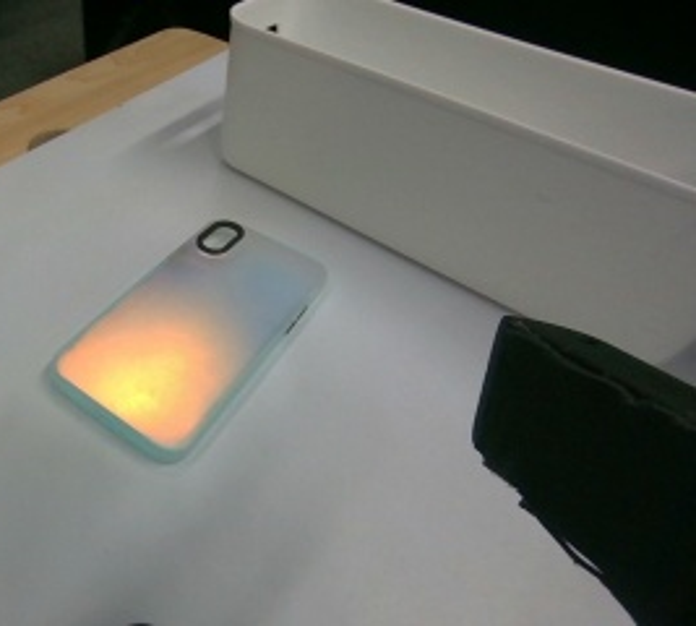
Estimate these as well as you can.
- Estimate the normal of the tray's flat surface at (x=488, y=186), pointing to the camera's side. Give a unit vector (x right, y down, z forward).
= (-0.47, 0.58, -0.66)
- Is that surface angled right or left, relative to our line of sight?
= Left.
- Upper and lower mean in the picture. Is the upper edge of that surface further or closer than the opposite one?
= Closer.
